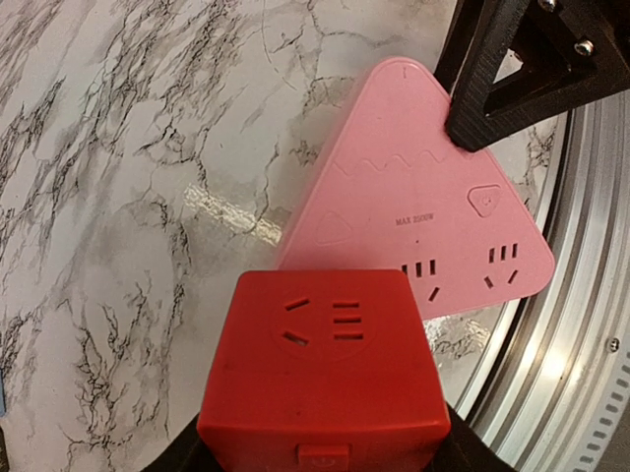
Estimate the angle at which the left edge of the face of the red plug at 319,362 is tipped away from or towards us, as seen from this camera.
0 deg
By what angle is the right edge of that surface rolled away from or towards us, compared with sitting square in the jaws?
1 deg away from us
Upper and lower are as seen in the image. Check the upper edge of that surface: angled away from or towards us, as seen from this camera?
away from us
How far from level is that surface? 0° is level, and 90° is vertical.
52 deg
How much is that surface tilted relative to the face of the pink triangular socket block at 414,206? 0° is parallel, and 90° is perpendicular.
81 deg
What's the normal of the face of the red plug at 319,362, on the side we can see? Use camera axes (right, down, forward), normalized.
[-0.01, -0.86, -0.50]
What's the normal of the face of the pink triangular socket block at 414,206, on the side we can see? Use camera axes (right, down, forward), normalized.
[-0.03, 0.35, -0.93]
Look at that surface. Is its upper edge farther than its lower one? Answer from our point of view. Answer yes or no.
no
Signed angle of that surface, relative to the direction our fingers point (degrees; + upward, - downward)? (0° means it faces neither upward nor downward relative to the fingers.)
3
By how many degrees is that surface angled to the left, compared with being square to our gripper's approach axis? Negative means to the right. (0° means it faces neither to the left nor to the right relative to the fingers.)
1
